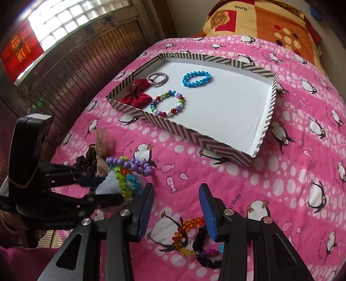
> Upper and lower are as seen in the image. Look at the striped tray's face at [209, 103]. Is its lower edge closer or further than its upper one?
closer
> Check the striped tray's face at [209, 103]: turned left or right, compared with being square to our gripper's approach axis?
left
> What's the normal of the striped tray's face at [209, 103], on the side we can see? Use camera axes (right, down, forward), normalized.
x=-0.25, y=-0.51, z=-0.82
